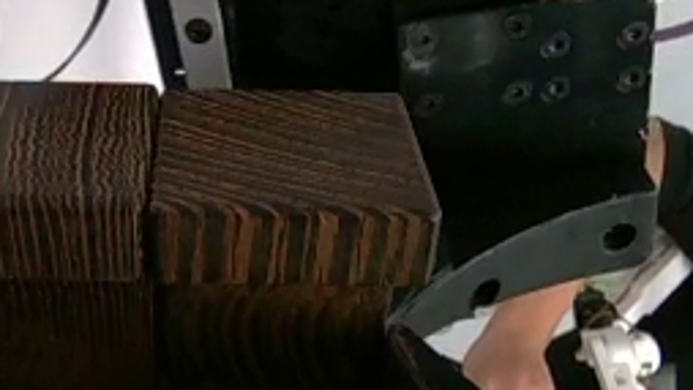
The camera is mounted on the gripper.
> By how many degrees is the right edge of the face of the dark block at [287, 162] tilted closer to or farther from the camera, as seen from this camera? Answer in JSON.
{"direction": "farther", "degrees": 7}
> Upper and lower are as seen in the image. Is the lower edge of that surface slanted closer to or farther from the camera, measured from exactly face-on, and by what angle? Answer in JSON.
{"direction": "closer", "degrees": 57}
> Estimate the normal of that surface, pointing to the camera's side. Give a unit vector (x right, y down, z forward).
[0.10, -0.82, -0.57]
